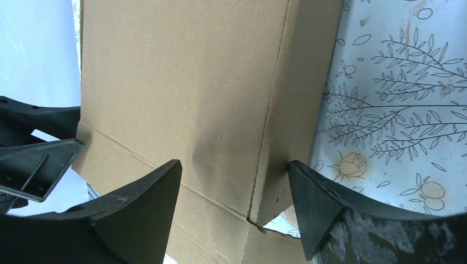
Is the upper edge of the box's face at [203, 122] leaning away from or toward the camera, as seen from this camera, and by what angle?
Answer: 3° toward.
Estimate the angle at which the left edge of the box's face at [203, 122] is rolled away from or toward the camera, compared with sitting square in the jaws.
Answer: 38° away.
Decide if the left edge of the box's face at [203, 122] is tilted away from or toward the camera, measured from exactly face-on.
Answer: Away.
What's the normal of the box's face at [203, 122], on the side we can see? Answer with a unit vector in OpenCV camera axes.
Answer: x=-0.63, y=0.06, z=-0.78
